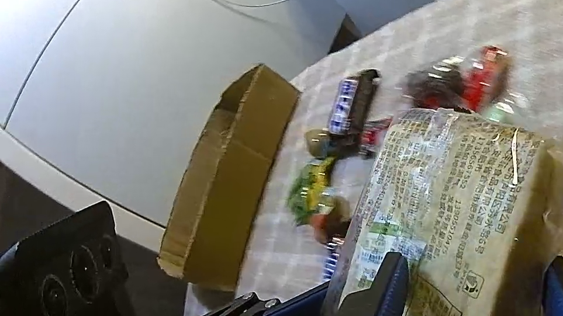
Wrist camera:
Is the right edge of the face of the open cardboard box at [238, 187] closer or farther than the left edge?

farther

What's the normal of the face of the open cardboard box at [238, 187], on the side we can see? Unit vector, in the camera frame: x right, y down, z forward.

(0.54, -0.10, -0.84)

